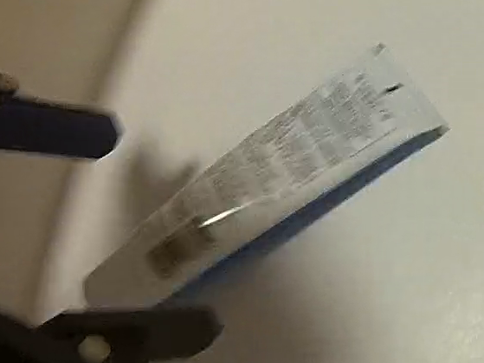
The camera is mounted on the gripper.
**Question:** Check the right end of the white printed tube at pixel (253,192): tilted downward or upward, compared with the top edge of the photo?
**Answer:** Upward.

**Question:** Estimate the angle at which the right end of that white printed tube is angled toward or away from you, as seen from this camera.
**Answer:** 4 deg toward me.

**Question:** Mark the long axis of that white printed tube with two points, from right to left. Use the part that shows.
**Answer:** (421,83) and (94,312)

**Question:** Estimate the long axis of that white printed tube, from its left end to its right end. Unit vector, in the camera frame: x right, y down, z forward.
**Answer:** [0.83, -0.56, -0.06]

